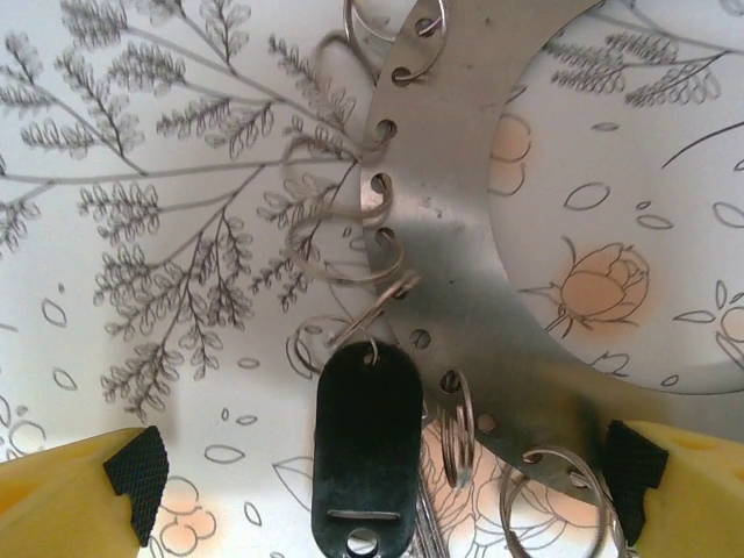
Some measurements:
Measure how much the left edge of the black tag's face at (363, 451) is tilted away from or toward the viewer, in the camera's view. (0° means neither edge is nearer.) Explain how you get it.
Normal (right, down, forward): x=-0.05, y=0.01, z=-1.00
Result: 4 degrees away
